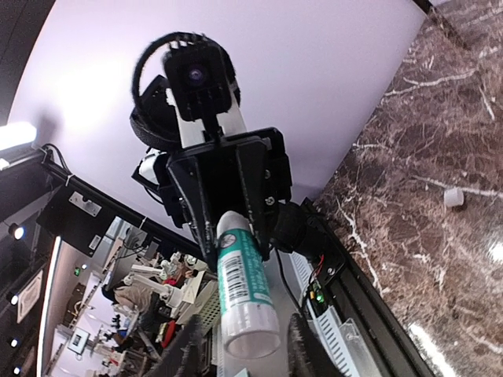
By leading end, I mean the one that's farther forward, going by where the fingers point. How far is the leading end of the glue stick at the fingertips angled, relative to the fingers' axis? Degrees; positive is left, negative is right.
6
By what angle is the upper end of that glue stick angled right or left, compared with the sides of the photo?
Left by 8 degrees
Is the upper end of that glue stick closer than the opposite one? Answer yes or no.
No
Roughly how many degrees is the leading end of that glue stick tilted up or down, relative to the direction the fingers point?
Up by 2 degrees
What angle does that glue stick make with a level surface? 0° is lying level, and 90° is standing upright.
7 degrees
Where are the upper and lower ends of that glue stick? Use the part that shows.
(x=232, y=210) and (x=253, y=359)
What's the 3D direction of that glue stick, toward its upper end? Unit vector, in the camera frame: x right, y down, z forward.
(-0.13, -0.46, 0.88)
